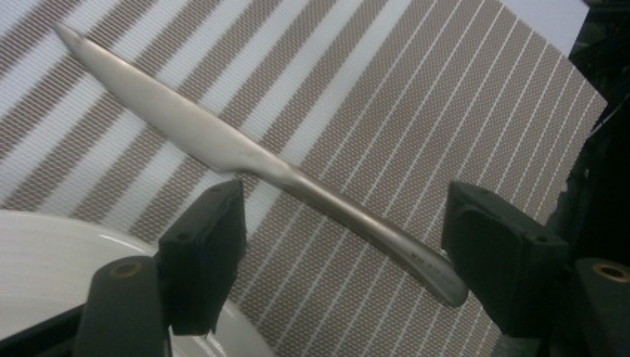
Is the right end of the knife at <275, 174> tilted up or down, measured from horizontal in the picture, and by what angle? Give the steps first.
Ends: right <472, 287>; left <44, 40>
Result: 30 degrees down
